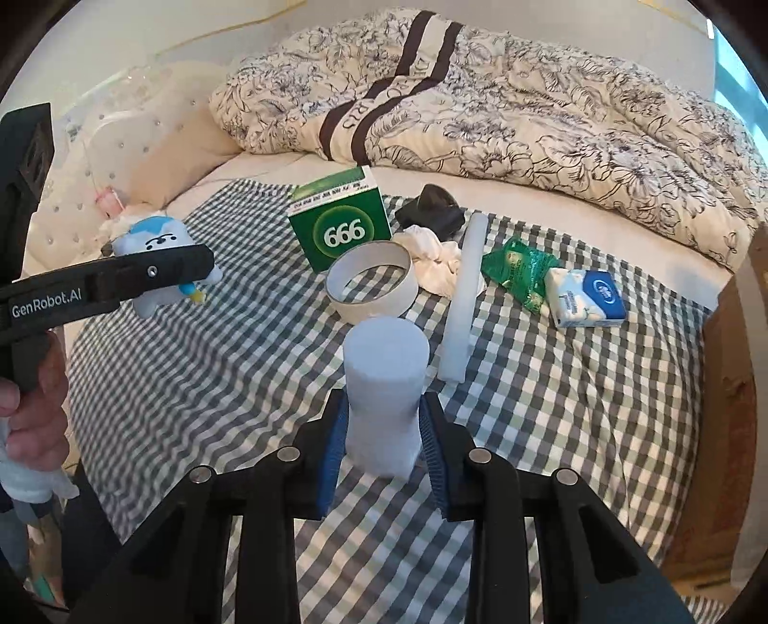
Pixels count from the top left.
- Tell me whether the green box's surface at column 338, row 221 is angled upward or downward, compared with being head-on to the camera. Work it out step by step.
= Normal (right, down, forward): (0.15, 0.67, -0.73)
Result: down
